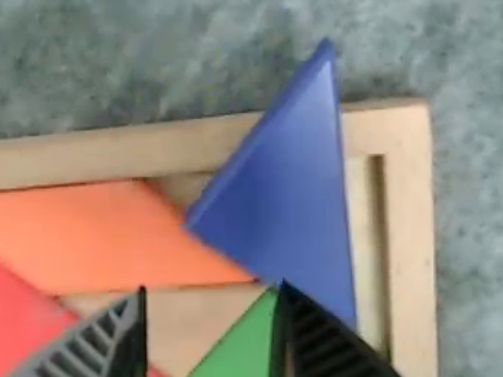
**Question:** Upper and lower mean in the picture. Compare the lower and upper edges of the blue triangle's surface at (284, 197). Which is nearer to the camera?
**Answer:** The upper edge

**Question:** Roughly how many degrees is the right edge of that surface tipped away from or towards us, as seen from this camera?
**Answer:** Away from us by 4 degrees

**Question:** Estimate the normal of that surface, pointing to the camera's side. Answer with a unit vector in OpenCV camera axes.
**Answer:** [0.01, 0.37, -0.93]

